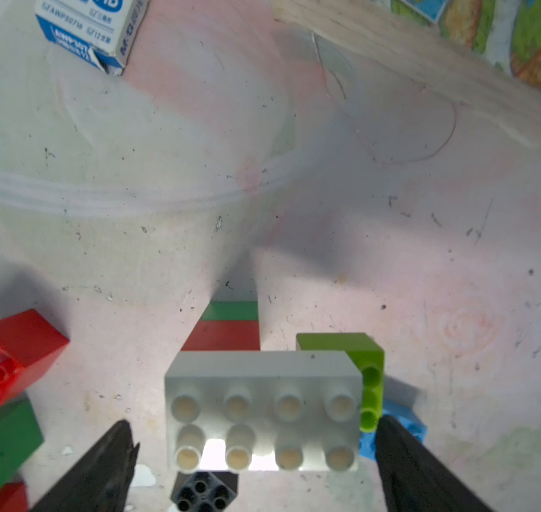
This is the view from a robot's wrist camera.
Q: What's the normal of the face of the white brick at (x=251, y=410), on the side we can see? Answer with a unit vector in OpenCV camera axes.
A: (0.10, -0.04, -0.99)
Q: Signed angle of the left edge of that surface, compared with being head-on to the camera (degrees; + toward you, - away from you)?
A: 2
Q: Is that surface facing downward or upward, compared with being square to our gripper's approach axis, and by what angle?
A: 27° upward
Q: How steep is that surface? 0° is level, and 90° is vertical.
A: 7°
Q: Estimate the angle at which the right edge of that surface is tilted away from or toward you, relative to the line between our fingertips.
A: 1° away from me
